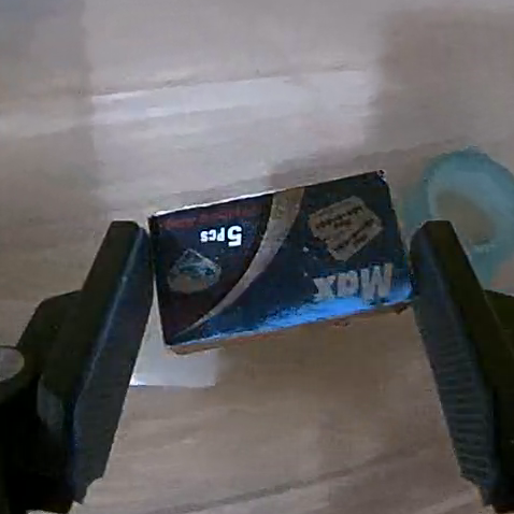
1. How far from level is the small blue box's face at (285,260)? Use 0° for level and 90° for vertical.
20°
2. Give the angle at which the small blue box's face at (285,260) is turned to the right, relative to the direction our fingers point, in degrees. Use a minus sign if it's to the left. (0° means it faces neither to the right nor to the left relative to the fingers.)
1
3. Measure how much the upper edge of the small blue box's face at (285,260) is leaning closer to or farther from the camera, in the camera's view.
farther from the camera by 5°
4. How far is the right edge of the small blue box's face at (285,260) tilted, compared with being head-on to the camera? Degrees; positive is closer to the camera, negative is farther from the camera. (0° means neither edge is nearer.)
-2
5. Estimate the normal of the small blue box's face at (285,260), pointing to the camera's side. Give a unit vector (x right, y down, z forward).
(-0.01, -0.09, -1.00)
